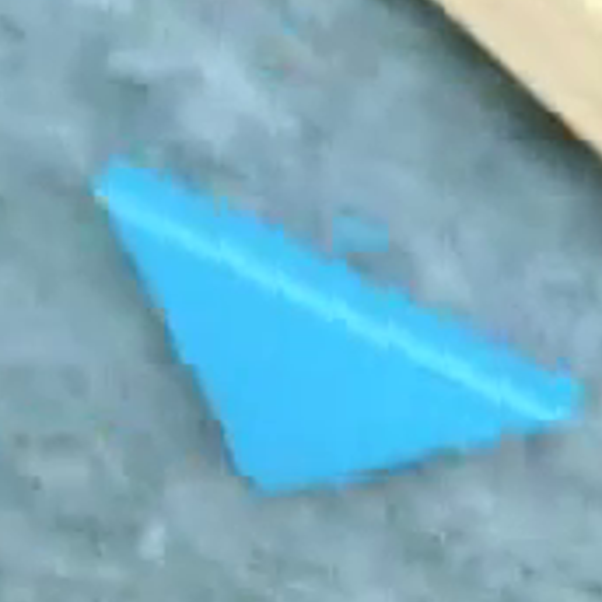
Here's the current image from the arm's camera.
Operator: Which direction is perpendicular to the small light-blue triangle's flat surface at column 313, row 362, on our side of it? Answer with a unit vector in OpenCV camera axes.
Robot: (-0.29, 0.40, -0.87)
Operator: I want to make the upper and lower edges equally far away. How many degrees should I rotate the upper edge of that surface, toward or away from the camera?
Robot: Turn it away from the camera by 27°
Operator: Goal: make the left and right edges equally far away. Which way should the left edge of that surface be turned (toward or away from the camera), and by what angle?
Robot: Turn it toward the camera by 18°
